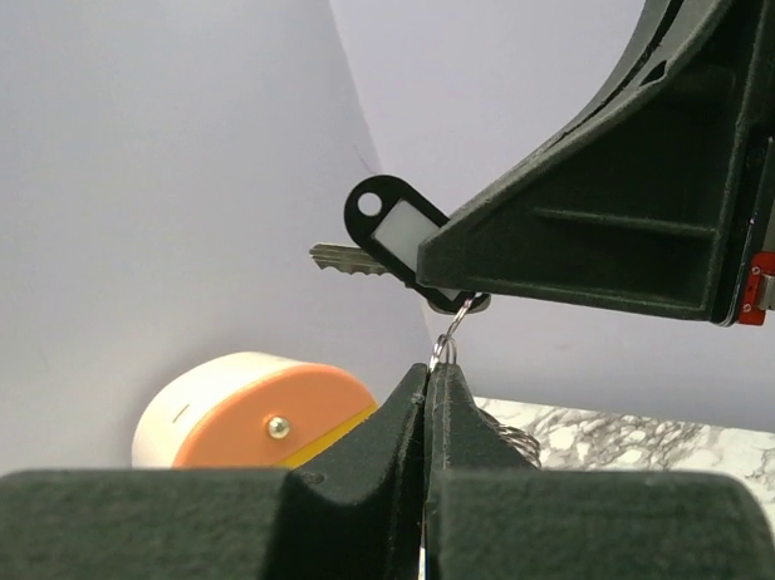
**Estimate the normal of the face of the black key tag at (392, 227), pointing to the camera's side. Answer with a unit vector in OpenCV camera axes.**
[0.11, 0.10, -0.99]

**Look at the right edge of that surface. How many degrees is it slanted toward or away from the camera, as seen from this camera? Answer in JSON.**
{"direction": "away", "degrees": 7}

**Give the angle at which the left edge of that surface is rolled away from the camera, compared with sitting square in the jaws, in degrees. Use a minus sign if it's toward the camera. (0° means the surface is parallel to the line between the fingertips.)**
-13

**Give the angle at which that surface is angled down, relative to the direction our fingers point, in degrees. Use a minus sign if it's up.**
-42

